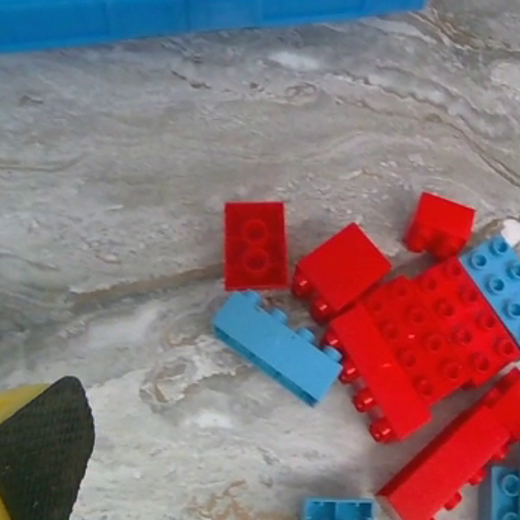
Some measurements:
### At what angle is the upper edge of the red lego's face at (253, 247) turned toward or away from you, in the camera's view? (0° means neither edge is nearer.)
18 degrees away from me.

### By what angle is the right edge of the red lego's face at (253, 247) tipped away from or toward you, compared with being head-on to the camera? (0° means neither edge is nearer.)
3 degrees away from me.

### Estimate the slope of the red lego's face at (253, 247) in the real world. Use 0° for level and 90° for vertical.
3 degrees.

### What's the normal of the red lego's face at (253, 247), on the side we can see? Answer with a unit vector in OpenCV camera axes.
x=0.06, y=-0.29, z=-0.95

